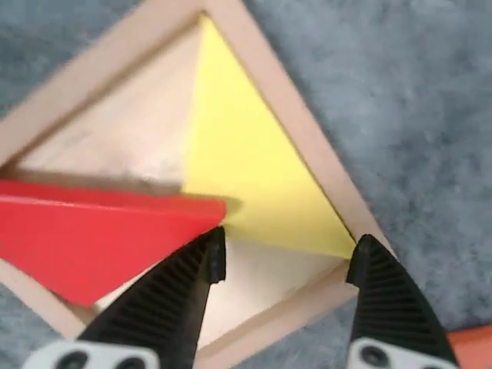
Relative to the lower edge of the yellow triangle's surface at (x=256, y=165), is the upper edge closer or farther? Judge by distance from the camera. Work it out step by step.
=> Normal (right, down, forward): (0.04, 0.34, -0.94)
Result: closer
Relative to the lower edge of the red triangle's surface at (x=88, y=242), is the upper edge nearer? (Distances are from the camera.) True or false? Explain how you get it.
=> Normal (right, down, forward): (0.09, 0.57, -0.81)
Result: true
